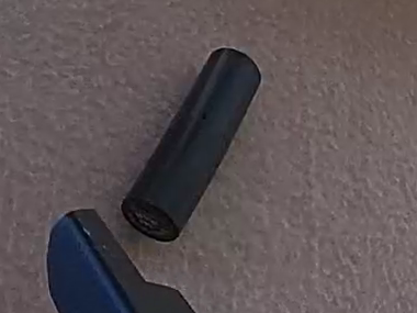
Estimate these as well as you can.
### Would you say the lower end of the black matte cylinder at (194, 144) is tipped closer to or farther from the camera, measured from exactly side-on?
Closer

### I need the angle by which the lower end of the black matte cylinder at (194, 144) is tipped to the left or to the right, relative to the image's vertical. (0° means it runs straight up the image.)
Left by 29 degrees

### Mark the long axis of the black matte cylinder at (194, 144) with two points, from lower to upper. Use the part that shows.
(141, 232) and (242, 52)

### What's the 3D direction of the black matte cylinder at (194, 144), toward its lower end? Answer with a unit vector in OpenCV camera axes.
x=-0.42, y=0.75, z=-0.51

